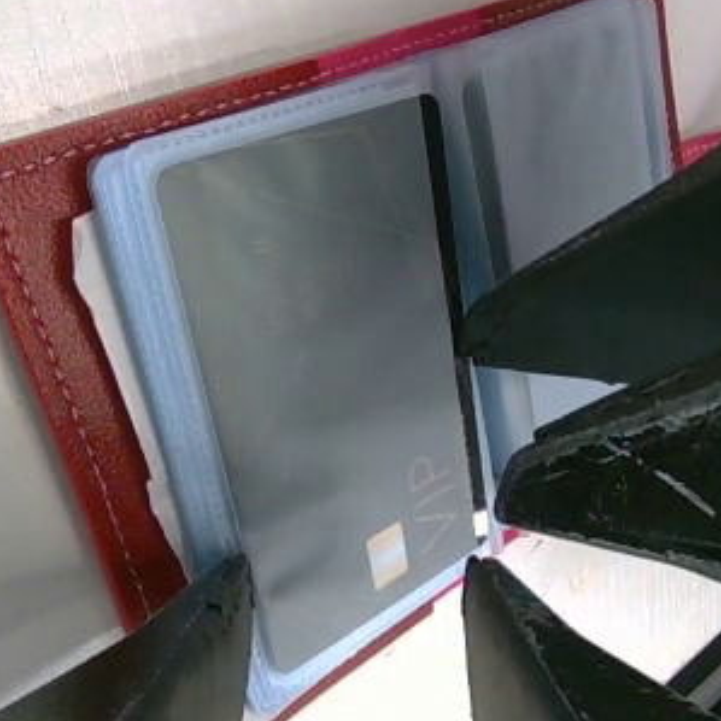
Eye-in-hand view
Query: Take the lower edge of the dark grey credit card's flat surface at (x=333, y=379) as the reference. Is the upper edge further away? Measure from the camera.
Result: no
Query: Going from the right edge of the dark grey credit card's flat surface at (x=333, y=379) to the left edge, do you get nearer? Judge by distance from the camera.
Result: yes
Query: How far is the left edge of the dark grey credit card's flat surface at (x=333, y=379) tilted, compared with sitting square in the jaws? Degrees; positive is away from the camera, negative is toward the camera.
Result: -42
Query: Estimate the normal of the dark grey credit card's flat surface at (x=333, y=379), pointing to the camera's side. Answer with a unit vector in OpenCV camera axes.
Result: [0.66, 0.11, -0.74]
